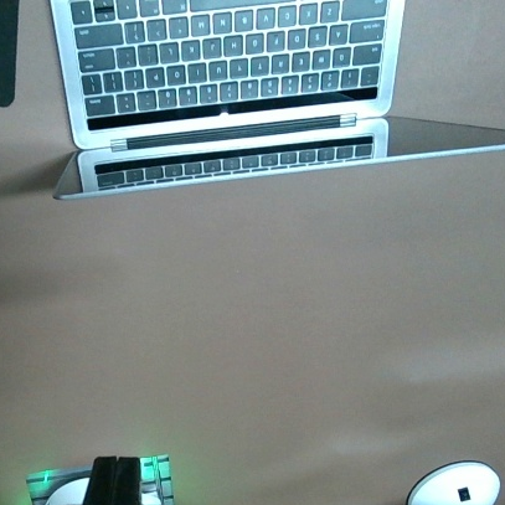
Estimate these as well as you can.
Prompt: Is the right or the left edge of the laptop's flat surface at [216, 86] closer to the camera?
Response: The left edge

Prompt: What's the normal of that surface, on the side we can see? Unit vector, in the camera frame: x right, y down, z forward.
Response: (0.28, 0.39, -0.88)

